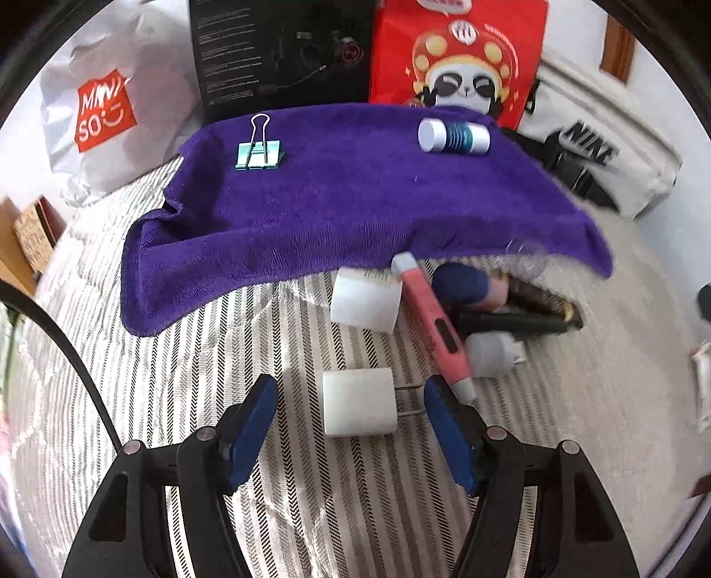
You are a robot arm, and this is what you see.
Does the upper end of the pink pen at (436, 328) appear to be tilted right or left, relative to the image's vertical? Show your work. Ends: upper (399, 253); lower (469, 405)
Result: left
